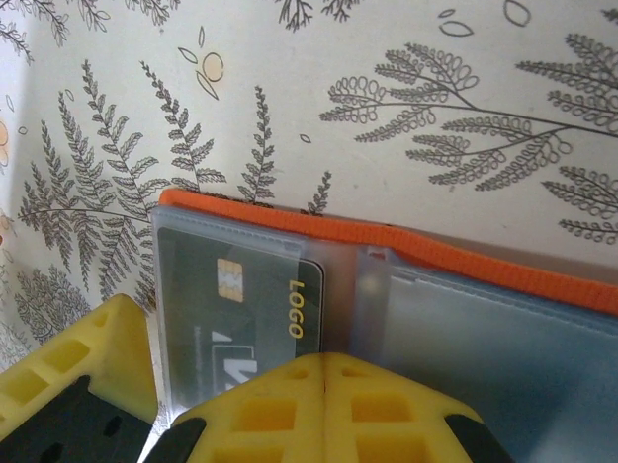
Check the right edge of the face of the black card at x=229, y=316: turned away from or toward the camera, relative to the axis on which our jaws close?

toward

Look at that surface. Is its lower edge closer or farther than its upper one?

farther

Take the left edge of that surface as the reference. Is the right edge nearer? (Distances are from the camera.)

yes

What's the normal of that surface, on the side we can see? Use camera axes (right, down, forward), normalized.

x=-0.49, y=0.25, z=-0.84

